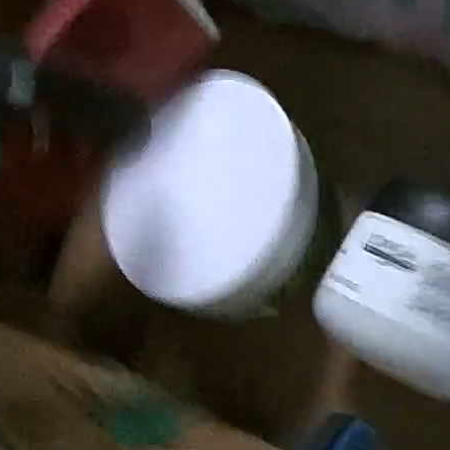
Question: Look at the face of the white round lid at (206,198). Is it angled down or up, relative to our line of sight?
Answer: Up.

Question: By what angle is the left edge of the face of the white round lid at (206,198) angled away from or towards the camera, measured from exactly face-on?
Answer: 29° away.

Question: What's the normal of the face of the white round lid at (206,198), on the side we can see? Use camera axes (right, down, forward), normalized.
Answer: (-0.43, -0.28, -0.86)

